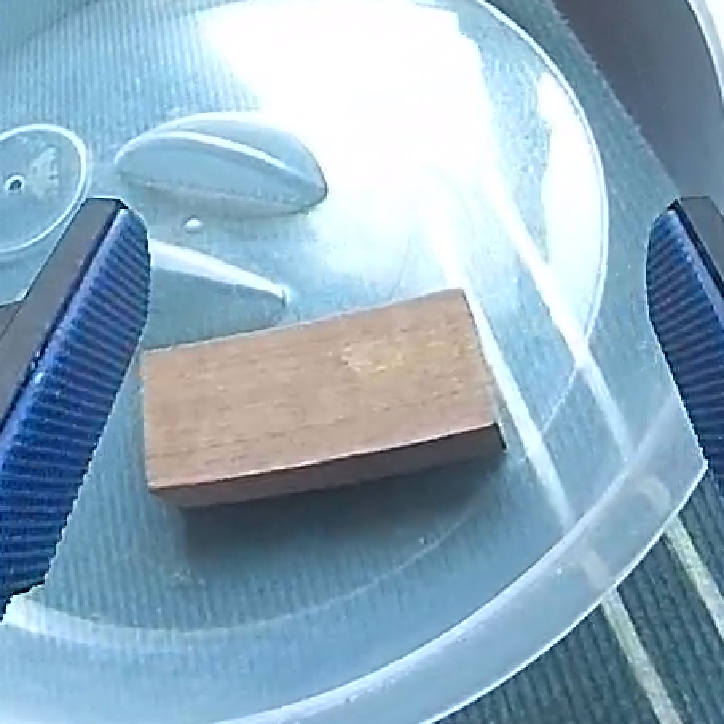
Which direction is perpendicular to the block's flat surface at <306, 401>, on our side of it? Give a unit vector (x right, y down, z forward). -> x=-0.21, y=-0.39, z=-0.90
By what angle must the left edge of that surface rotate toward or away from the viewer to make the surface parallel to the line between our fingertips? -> Turn it toward the viewer by 11°.
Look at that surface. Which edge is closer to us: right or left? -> The right edge.
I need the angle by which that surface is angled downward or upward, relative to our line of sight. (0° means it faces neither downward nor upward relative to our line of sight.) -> Upward by 21°.
